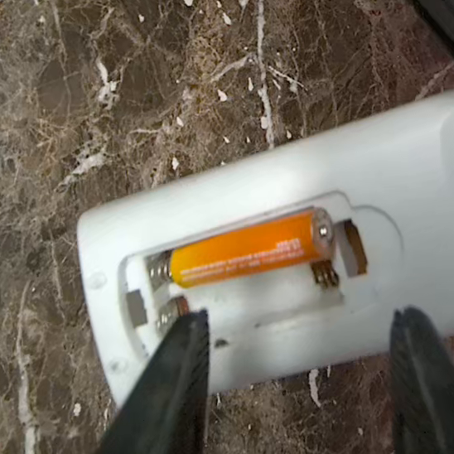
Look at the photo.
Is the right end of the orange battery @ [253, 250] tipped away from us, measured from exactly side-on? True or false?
False
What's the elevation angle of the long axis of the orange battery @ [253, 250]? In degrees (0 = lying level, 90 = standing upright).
46°
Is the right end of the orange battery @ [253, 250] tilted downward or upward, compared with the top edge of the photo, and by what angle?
Up by 14°
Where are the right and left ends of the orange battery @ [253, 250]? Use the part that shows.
[334, 230] and [168, 271]
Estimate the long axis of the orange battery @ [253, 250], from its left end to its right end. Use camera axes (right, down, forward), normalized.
x=0.86, y=-0.19, z=-0.48
